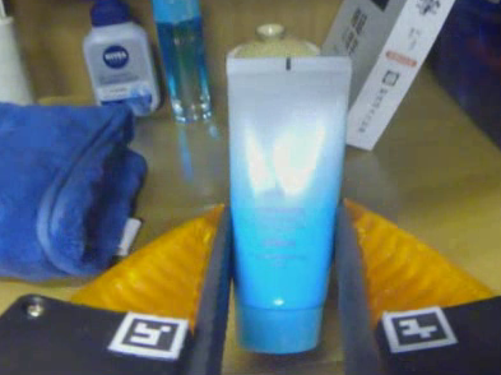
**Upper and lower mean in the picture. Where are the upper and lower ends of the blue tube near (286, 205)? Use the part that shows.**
(291, 55) and (280, 352)

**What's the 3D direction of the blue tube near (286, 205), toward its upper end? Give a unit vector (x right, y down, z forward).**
(0.03, -0.98, -0.20)

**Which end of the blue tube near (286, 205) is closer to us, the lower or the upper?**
Upper

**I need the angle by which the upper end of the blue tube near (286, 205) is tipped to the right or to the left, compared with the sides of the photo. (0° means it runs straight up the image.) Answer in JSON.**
{"direction": "right", "degrees": 2}

